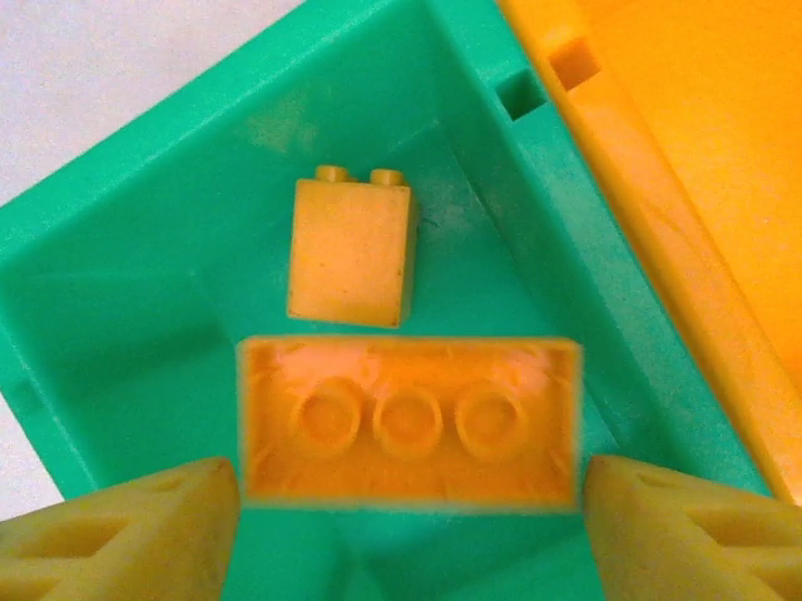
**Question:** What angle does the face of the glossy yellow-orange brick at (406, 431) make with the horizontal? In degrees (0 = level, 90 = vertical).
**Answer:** 7 degrees

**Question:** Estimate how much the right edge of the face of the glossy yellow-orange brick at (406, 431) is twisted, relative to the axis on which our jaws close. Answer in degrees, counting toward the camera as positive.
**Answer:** -1

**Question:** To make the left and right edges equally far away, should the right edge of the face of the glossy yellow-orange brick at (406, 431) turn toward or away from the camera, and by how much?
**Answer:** 0 degrees

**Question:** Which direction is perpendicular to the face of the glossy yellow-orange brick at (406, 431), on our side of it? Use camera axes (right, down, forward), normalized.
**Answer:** x=0.00, y=0.04, z=-1.00

